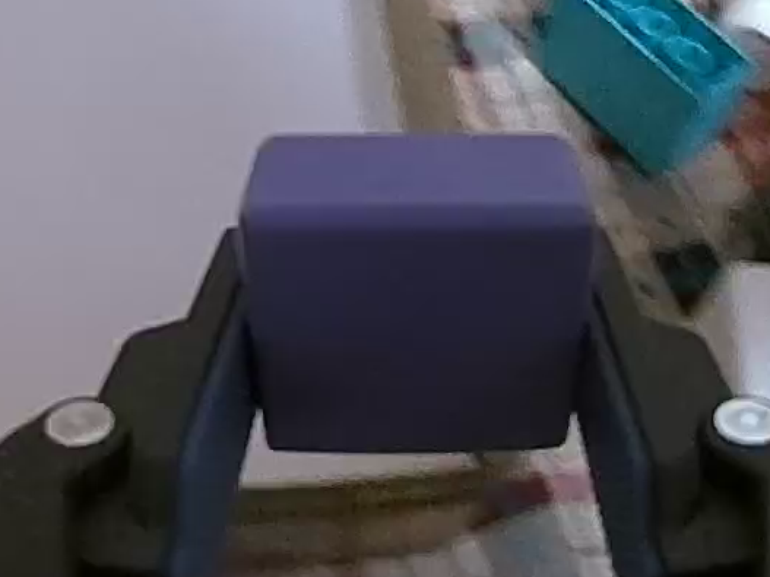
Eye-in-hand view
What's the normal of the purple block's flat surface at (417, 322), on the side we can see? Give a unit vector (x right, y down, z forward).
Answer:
(-0.03, 0.58, -0.81)
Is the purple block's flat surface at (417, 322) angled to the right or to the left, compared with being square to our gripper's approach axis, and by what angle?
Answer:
left by 1°
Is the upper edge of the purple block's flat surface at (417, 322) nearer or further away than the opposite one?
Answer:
nearer
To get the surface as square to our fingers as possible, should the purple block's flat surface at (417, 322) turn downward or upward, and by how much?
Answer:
turn it up by 4°
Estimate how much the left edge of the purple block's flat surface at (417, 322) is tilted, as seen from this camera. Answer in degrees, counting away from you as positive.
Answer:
0
